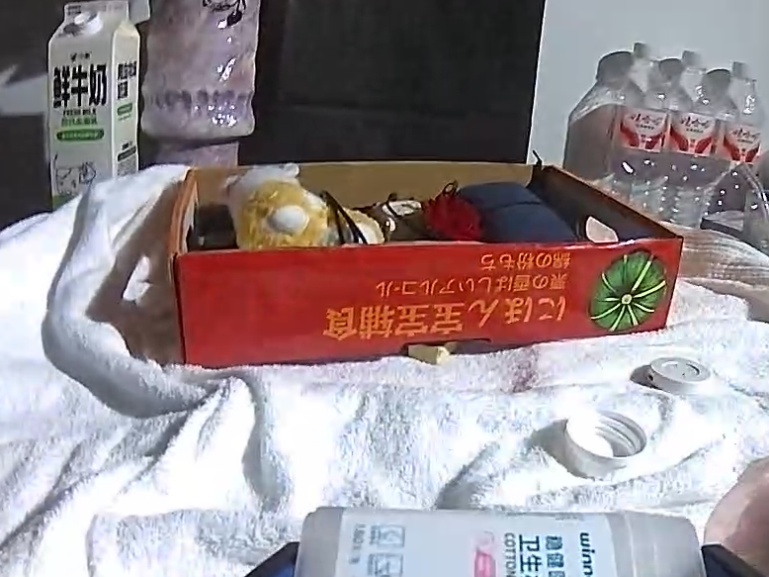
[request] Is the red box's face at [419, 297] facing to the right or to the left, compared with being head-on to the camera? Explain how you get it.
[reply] Normal (right, down, forward): [0.20, 0.41, -0.89]
Result: Right.
